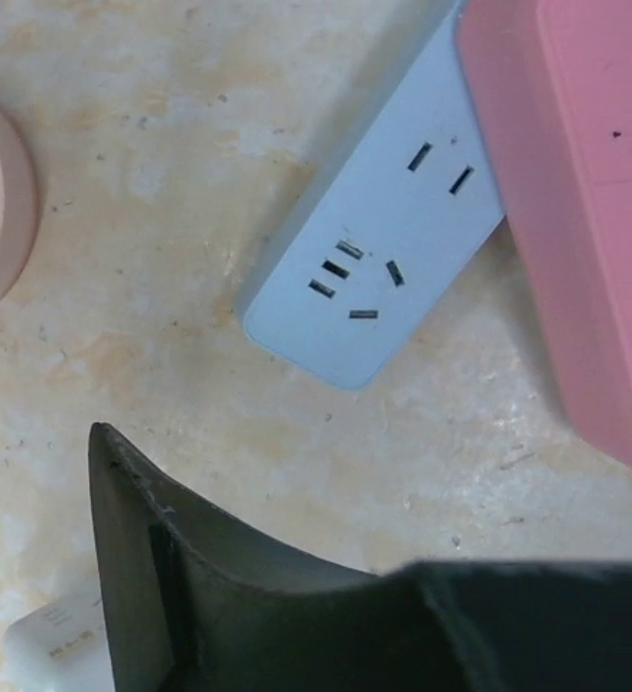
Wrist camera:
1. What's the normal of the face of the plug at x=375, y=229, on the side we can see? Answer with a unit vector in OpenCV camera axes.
x=0.22, y=0.27, z=-0.94
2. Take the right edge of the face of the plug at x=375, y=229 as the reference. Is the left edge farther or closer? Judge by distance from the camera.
closer
